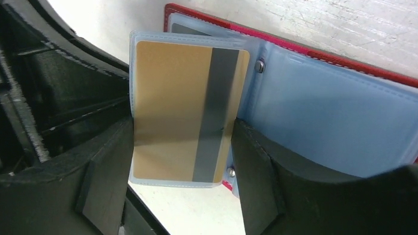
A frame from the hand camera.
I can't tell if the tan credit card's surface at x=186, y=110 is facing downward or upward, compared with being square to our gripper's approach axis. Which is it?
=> up
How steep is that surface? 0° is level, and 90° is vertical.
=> 45°
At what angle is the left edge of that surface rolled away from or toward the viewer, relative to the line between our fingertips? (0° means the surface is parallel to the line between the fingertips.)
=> 0°
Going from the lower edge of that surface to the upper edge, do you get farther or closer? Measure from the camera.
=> closer
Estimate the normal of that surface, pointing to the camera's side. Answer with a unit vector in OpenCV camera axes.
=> (0.07, 0.49, -0.87)
